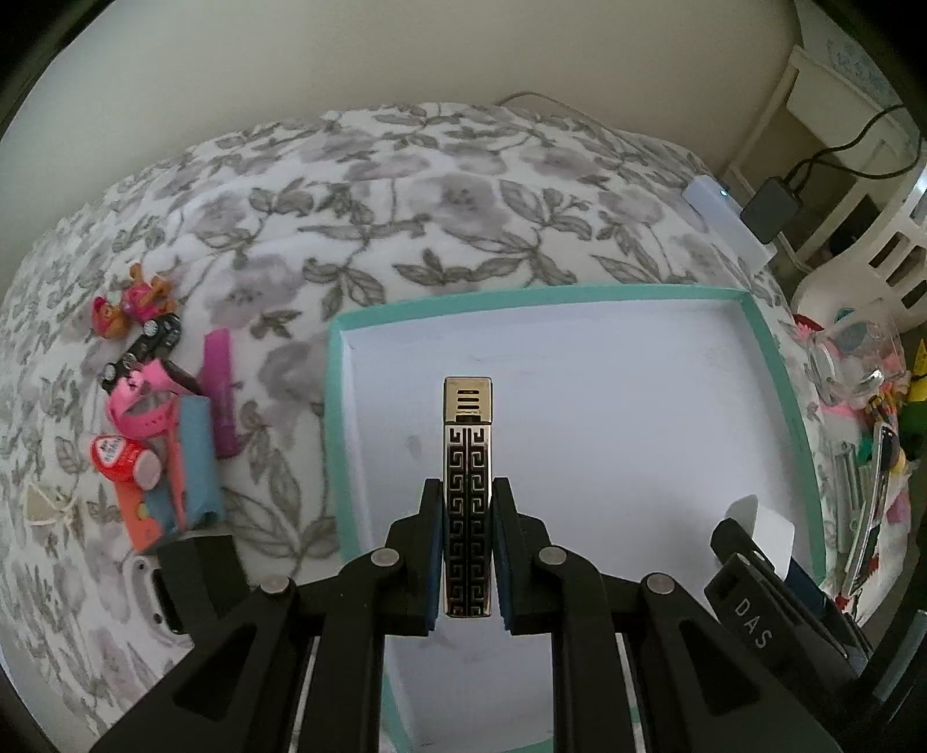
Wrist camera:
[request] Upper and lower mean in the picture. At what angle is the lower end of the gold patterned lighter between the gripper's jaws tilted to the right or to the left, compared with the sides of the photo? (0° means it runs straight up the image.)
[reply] 0 deg
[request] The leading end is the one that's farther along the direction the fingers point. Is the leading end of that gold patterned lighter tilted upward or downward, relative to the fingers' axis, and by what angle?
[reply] 64 deg up
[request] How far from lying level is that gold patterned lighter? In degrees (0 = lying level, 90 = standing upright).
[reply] 9 deg
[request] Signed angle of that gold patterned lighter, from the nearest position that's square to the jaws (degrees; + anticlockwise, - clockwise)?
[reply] 0
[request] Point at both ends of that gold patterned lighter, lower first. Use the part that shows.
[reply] (466, 617) and (468, 377)
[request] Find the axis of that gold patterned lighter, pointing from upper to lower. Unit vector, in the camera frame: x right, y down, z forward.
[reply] [-0.01, 0.97, -0.25]
